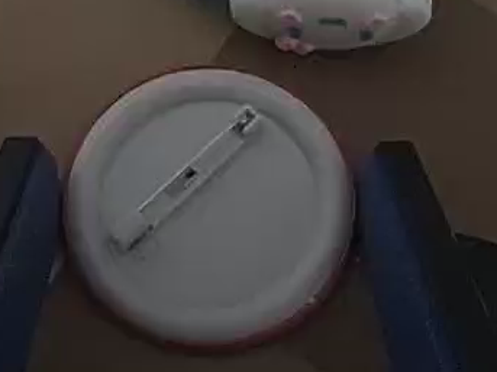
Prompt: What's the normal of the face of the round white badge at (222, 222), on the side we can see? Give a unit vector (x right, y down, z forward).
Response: [0.00, -0.22, -0.98]

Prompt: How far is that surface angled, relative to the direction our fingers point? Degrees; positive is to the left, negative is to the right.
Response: 3

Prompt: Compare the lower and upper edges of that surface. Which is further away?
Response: the upper edge

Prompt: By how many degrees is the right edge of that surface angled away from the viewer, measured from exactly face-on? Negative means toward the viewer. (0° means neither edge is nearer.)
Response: -2

